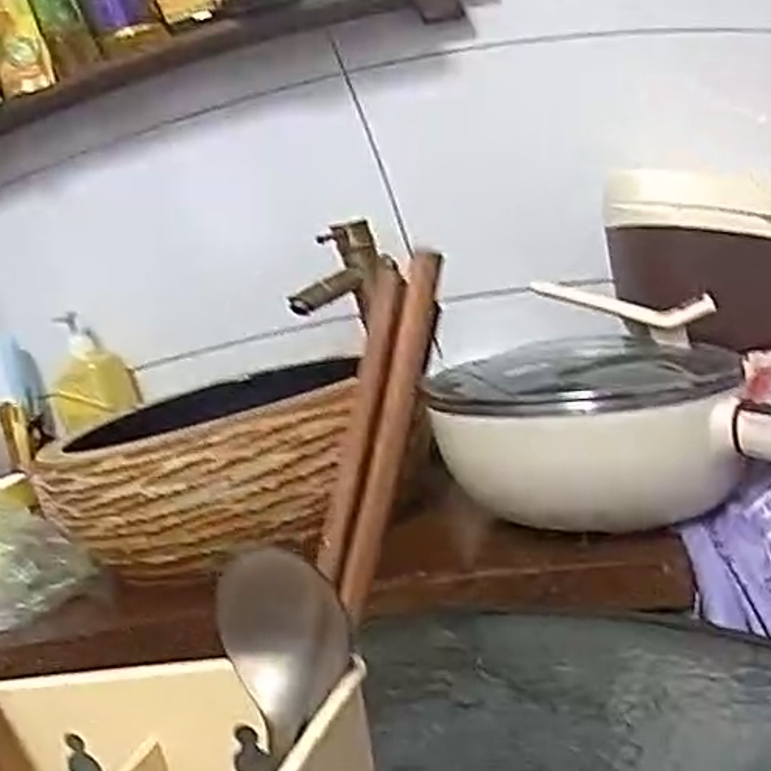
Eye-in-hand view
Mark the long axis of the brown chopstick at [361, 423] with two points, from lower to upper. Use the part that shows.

[325, 582] and [392, 265]

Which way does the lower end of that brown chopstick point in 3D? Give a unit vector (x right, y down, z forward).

(-0.22, 0.95, -0.21)

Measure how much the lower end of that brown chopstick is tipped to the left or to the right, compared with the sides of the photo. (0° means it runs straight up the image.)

12° to the left

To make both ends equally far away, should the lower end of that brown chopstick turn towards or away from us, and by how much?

turn it 10° away from us

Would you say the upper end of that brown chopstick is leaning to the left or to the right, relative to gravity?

to the right

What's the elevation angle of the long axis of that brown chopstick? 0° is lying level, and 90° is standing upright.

57°

